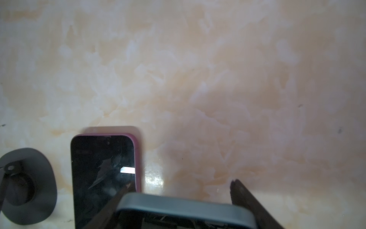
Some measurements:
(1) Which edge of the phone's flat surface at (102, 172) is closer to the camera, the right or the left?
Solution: The right edge
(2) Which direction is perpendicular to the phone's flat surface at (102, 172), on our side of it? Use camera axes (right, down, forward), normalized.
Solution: x=-0.11, y=0.05, z=-0.99
